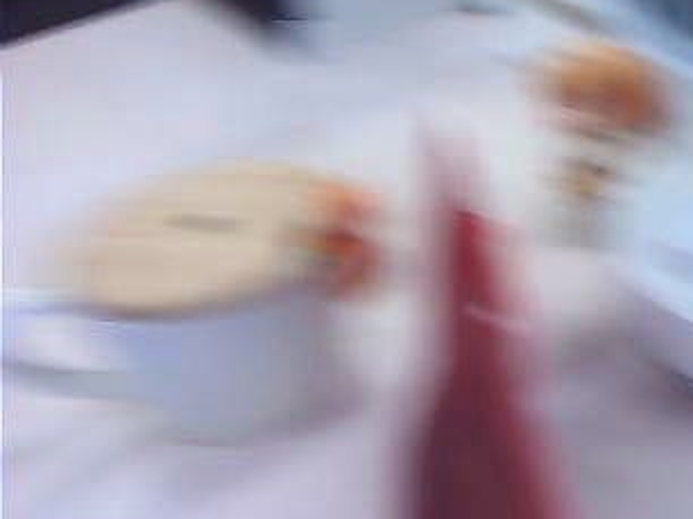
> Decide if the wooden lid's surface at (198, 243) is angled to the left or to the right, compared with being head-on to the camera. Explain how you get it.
Normal (right, down, forward): [-0.22, -0.82, -0.53]
Result: To the left.
